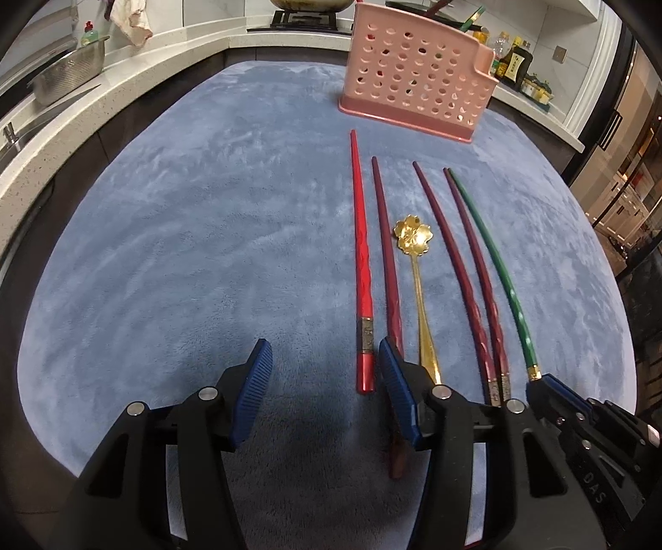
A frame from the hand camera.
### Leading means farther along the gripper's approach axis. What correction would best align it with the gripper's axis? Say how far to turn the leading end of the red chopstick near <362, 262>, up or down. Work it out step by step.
Ends: upper <352, 130>; lower <365, 394>
Axis, lower to upper (right, down, forward): (0.03, -0.85, 0.52)
Fingers: (-0.04, -0.27, 0.96)
Result: turn it 43° down

